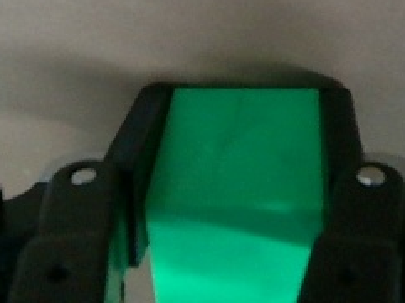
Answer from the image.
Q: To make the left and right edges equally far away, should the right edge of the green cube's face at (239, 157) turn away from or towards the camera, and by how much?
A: Turn it 2 degrees away from the camera
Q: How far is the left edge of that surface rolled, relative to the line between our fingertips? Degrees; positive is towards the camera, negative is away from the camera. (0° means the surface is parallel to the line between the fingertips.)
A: 2
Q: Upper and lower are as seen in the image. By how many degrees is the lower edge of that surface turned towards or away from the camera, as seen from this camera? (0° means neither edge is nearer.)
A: 44 degrees towards
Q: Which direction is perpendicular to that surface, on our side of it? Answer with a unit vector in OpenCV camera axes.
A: x=-0.06, y=-0.70, z=-0.71
